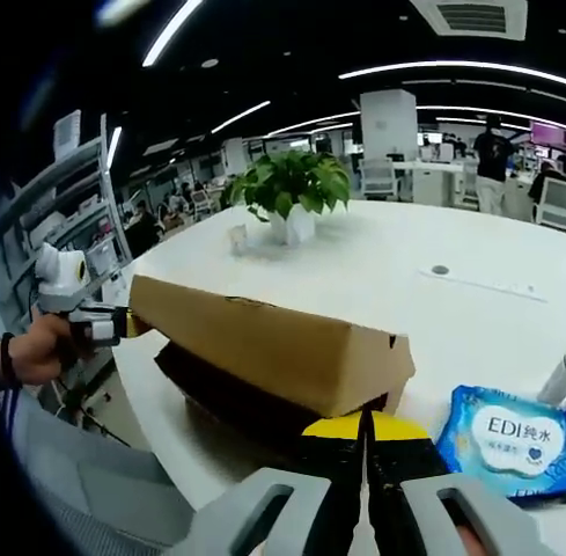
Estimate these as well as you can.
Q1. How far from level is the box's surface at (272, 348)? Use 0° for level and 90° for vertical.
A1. 43°

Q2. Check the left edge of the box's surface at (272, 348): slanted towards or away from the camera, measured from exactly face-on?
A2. Away from the camera

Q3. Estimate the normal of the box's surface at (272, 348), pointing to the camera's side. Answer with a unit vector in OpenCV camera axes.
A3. (-0.58, -0.29, -0.76)

